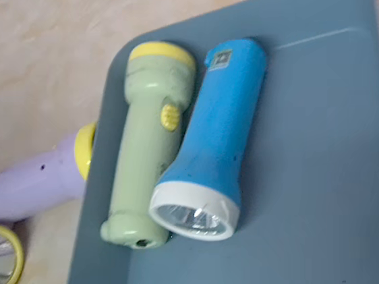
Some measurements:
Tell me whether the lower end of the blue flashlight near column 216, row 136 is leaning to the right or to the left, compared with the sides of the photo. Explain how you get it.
Ends: lower column 187, row 237; upper column 244, row 37
Result: To the left.
